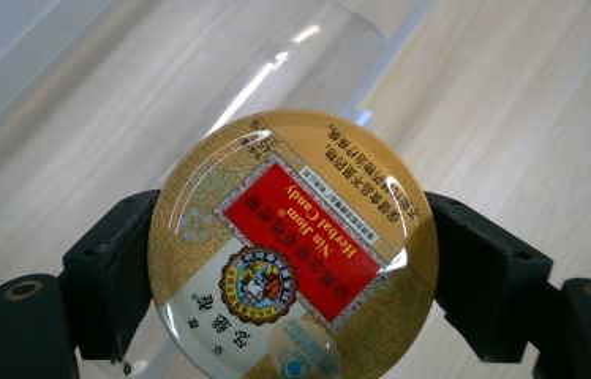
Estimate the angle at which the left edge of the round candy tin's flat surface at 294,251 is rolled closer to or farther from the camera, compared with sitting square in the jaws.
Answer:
1 deg closer
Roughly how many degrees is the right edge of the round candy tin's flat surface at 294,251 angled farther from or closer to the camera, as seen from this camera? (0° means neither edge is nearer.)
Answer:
7 deg farther
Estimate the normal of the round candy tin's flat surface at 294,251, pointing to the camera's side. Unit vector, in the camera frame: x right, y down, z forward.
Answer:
(0.12, -0.08, -0.99)
